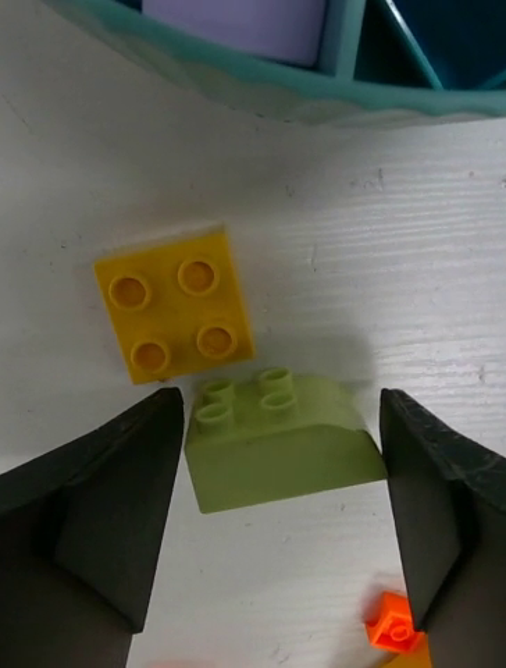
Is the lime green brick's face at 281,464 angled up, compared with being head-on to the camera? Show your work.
Normal (right, down, forward): x=-0.04, y=0.35, z=-0.93
Result: Nope
